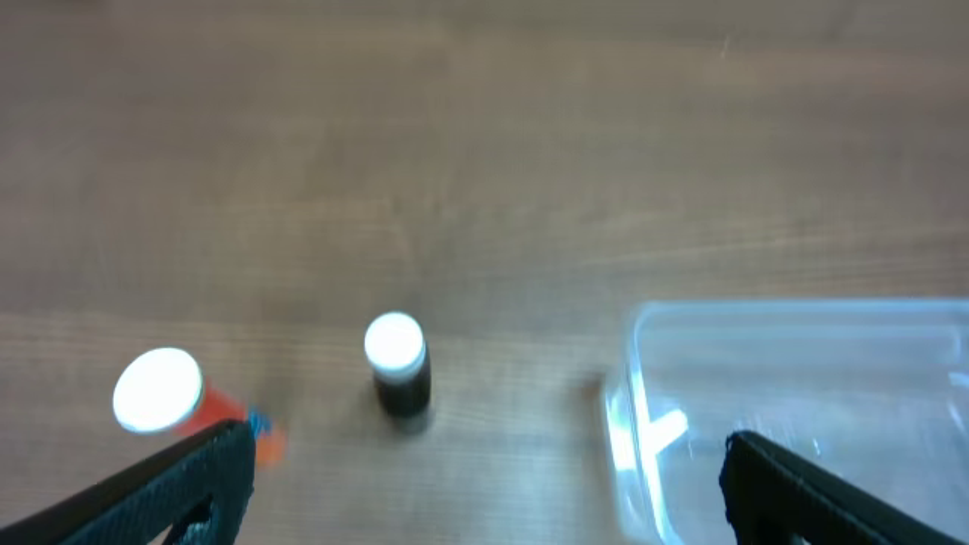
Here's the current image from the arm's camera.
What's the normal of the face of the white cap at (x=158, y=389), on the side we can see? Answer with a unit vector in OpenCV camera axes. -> (0.07, -0.44, -0.90)
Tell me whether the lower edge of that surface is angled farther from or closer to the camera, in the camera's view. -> closer
